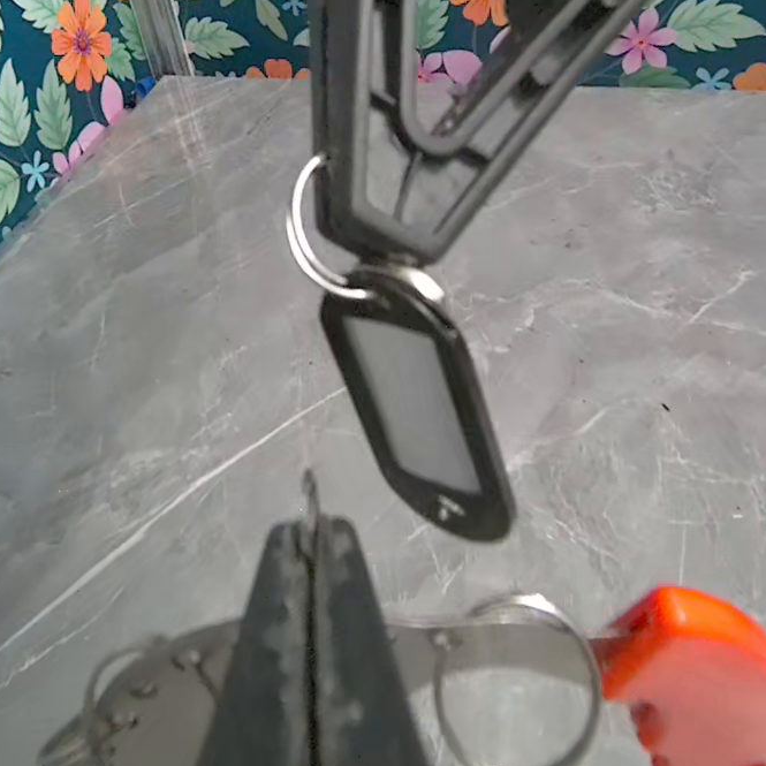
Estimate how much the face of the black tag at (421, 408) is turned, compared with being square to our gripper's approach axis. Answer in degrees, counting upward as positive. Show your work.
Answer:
Normal (right, down, forward): (-0.36, 0.74, -0.57)
Fingers: (-0.08, -0.69, 0.72)
Result: -10
